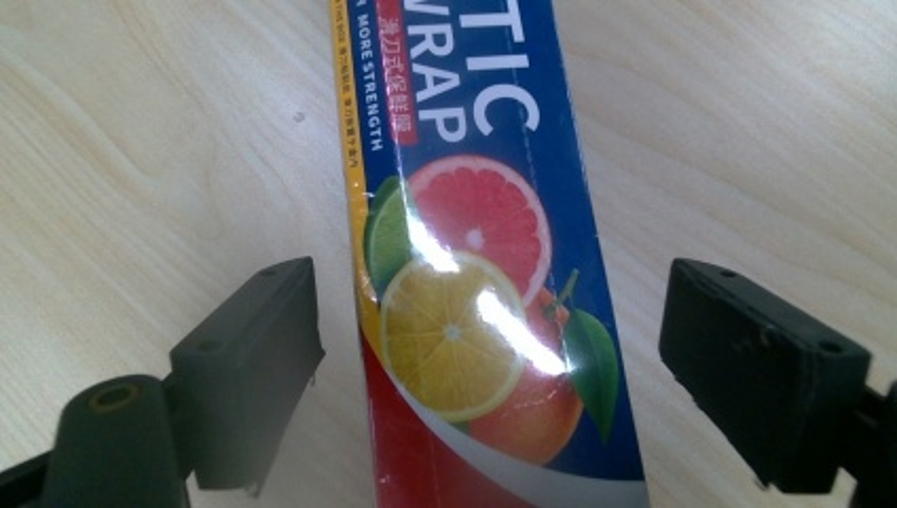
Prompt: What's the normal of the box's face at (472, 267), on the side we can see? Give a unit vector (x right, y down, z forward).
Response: (0.03, -0.15, -0.99)

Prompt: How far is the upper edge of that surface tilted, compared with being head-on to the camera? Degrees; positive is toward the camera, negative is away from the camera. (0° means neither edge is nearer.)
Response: -7

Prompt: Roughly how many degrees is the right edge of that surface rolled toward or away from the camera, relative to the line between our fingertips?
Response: Away by 1 degree.

